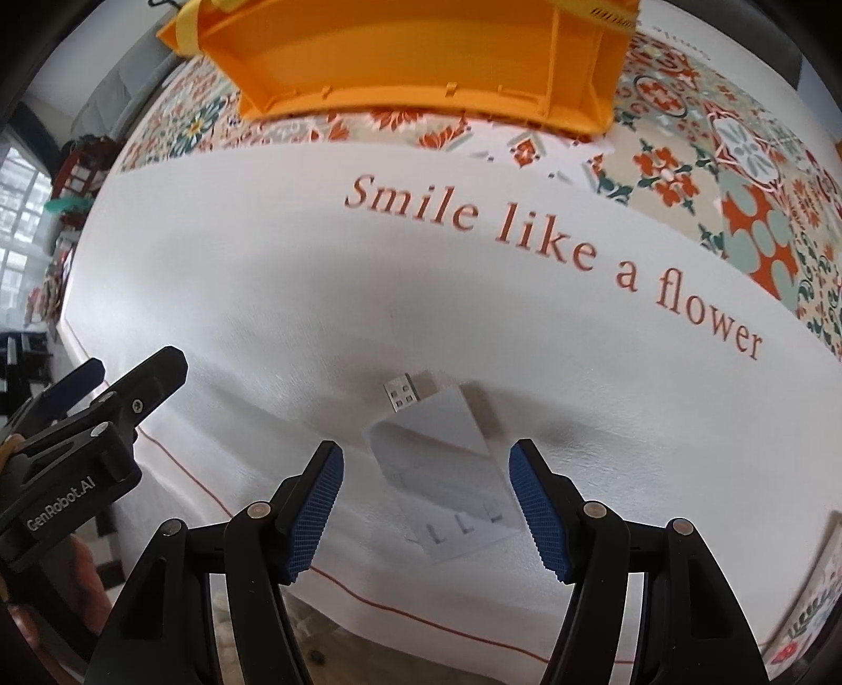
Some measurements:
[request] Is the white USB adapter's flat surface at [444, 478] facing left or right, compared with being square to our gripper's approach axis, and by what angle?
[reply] Left by 11°
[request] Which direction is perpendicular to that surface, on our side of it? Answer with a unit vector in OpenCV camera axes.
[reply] (-0.20, -0.13, -0.97)
